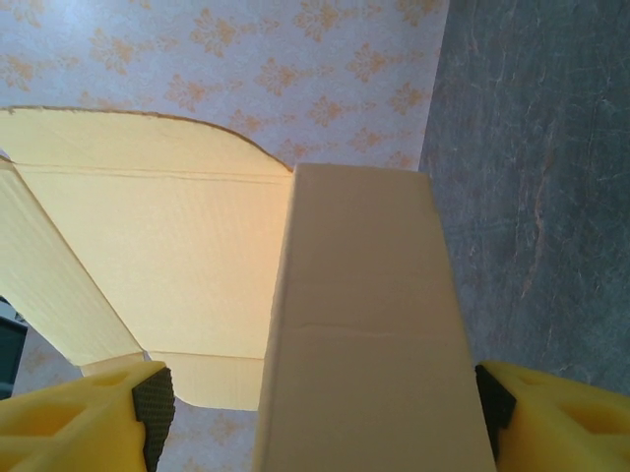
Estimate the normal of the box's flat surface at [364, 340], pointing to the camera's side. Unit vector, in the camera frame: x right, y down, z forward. (0.04, -0.66, -0.75)
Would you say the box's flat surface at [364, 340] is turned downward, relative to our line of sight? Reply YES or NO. NO
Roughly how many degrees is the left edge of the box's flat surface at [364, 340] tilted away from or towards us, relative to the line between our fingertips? 3 deg towards
